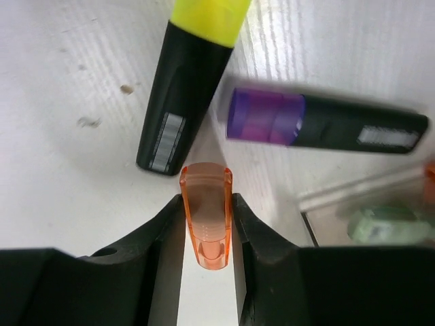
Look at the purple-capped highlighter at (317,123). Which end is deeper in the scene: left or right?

right

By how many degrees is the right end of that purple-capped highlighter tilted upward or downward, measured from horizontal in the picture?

7 degrees down

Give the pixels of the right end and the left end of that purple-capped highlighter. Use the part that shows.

(425,136) and (228,112)

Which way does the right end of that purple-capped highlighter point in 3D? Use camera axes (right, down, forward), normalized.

(0.98, 0.09, 0.17)

